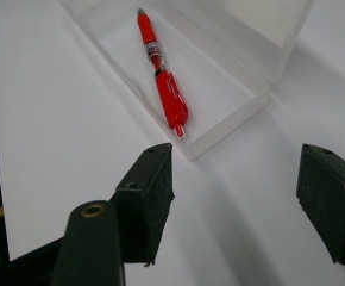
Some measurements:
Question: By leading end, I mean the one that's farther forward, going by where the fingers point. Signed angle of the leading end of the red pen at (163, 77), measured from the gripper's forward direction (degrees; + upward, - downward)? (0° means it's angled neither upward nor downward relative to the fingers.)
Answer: 42

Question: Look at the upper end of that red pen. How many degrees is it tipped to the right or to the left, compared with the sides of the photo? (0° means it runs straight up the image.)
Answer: Left by 20°

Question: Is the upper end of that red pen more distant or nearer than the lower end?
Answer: More distant

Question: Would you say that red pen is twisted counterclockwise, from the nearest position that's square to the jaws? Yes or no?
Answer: Yes

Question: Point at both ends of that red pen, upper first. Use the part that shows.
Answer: (138, 9) and (184, 137)

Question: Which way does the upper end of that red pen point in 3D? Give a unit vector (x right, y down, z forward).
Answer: [-0.26, -0.82, 0.51]

